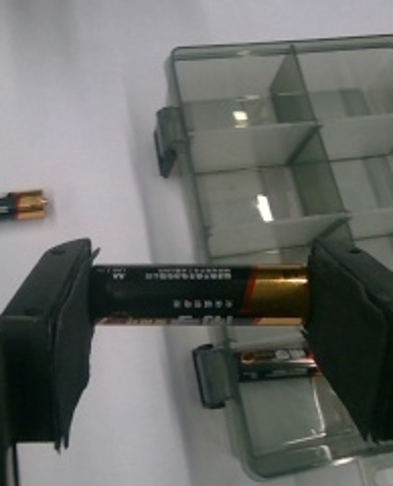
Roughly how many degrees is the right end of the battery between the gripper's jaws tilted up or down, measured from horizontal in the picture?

1 degree down

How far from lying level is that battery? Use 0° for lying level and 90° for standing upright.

4 degrees

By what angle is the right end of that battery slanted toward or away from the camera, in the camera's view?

6 degrees away

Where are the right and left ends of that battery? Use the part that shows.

(309, 297) and (90, 294)

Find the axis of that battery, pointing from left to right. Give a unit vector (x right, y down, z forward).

(1.00, 0.01, 0.09)

